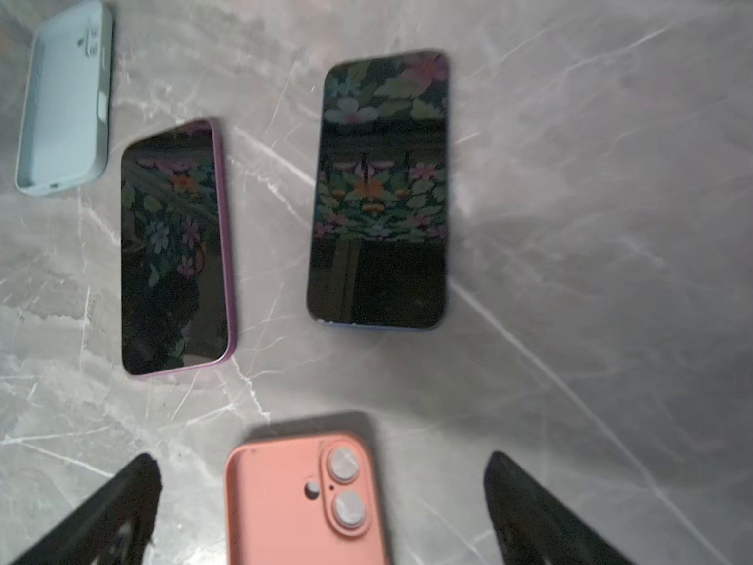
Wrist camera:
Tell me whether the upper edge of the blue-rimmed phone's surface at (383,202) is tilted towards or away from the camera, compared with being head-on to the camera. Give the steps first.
Normal (right, down, forward): (-0.07, -0.20, -0.98)
Result: away from the camera
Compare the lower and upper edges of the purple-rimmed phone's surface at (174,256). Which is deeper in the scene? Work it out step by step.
Normal (right, down, forward): (-0.05, -0.21, -0.98)
Result: the upper edge
